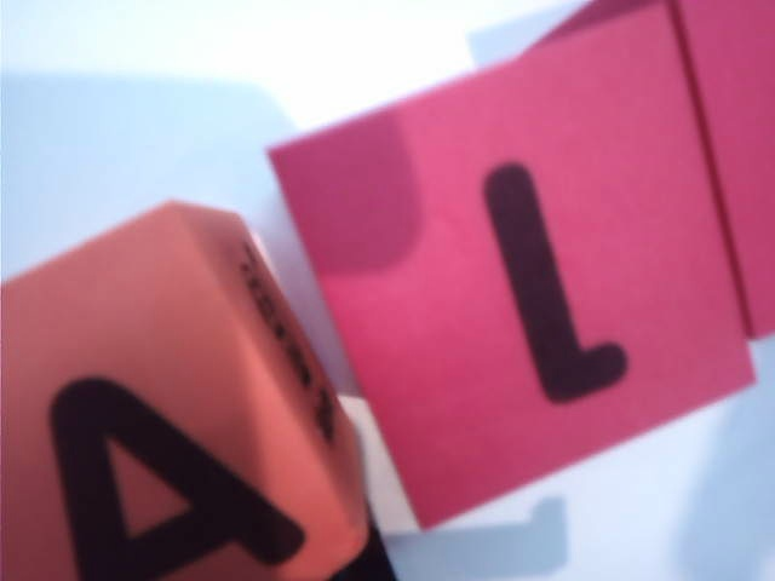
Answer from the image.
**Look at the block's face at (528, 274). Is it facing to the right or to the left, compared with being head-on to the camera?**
Right.

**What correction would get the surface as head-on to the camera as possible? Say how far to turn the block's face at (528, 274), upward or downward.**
Turn it 8 deg up.

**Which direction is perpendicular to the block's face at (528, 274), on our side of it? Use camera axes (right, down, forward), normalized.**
(0.13, 0.15, -0.98)

